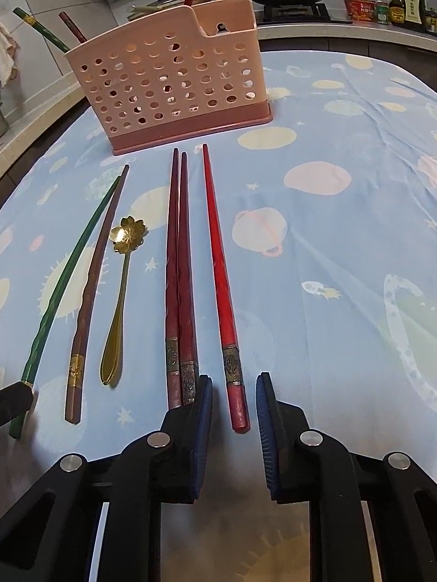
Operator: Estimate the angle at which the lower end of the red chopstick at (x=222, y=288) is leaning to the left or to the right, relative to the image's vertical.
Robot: 7 degrees to the right.
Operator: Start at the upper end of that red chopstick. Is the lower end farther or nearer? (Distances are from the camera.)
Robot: Nearer.
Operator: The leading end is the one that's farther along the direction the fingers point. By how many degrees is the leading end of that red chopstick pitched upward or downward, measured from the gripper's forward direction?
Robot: 45 degrees upward.
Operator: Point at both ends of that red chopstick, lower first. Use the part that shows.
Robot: (x=241, y=433) and (x=204, y=144)
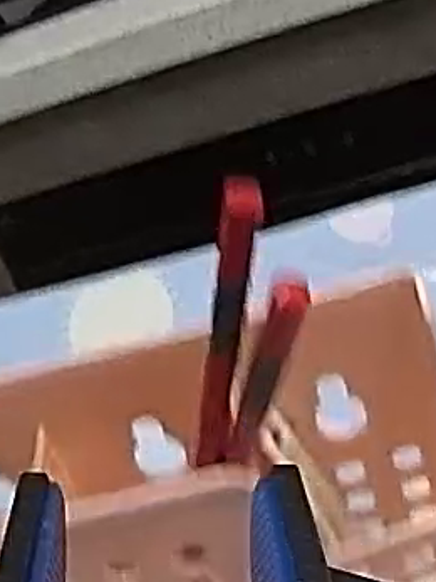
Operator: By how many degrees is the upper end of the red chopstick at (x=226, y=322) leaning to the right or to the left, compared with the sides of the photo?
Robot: 8 degrees to the right.
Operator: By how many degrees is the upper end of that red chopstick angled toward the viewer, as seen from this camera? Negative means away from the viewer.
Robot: 40
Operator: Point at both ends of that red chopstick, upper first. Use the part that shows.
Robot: (x=245, y=176) and (x=207, y=467)
